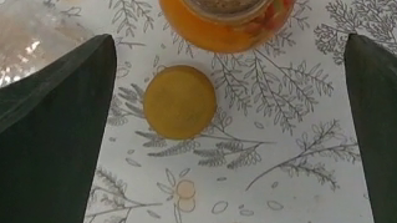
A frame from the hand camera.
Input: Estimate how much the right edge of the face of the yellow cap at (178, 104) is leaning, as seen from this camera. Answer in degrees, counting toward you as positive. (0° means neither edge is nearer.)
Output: 7
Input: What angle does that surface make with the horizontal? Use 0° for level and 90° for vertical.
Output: 1°.
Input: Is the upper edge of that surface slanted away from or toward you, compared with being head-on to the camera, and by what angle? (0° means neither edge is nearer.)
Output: Toward by 9°.
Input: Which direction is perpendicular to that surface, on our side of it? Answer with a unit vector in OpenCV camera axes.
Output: [-0.08, 0.17, -0.98]
